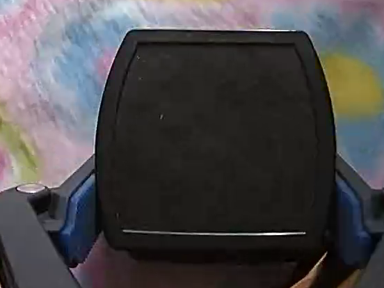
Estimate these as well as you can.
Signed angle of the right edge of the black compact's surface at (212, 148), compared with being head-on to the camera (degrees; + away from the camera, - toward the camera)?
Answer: -3
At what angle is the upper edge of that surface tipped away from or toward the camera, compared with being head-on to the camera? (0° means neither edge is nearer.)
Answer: 14 degrees away
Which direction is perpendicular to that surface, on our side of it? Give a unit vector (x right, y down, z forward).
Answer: x=-0.08, y=-0.25, z=-0.96
